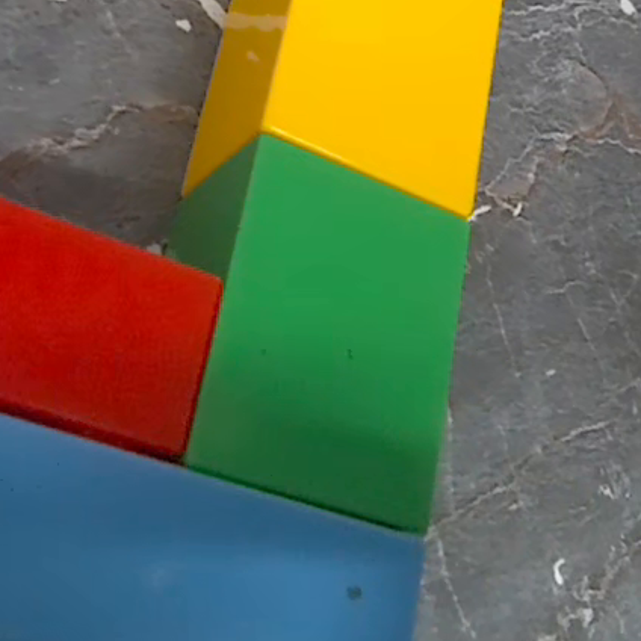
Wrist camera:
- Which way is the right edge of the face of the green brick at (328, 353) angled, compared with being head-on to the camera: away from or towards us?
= Away from us.
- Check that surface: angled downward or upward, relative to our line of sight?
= Upward.
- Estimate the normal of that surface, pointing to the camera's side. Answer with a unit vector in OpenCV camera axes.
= (0.45, -0.17, -0.88)
